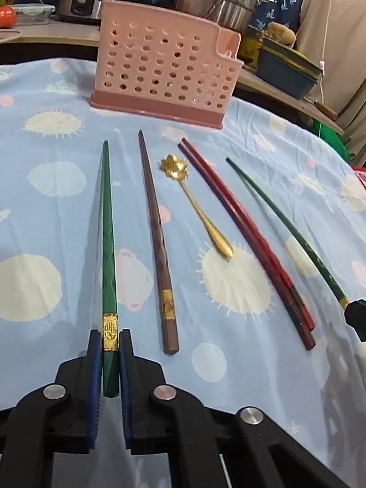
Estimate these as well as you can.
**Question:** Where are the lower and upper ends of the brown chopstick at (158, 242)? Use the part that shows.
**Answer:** (171, 355) and (139, 130)

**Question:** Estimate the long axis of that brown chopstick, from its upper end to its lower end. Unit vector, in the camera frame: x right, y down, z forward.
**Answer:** x=0.16, y=0.77, z=-0.61

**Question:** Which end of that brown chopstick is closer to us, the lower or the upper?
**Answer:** Lower

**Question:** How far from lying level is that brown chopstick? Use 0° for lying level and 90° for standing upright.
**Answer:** 0°

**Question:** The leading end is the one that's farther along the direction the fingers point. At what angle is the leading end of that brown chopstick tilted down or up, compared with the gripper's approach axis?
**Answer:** Up by 39°

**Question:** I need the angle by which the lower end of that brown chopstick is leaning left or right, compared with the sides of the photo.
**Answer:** Right by 8°

